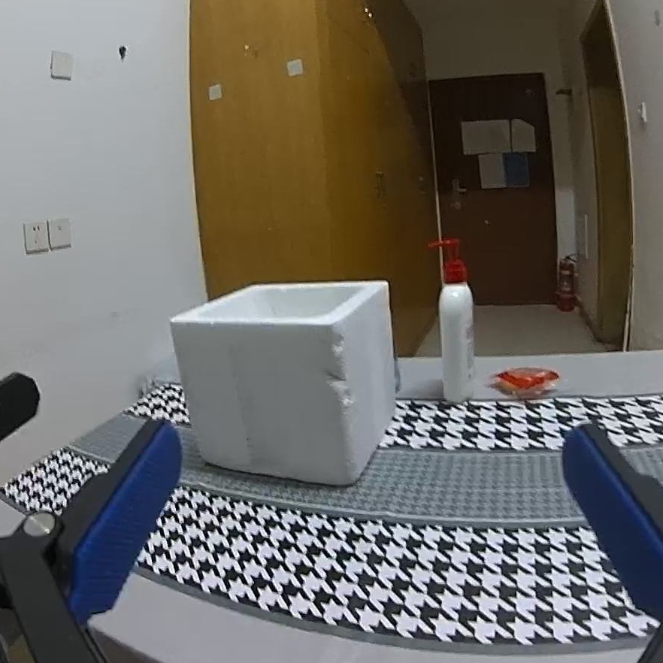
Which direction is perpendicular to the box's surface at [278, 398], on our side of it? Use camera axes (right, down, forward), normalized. (-0.34, 0.29, -0.89)
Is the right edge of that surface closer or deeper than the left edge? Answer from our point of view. closer
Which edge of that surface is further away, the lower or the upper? the lower edge
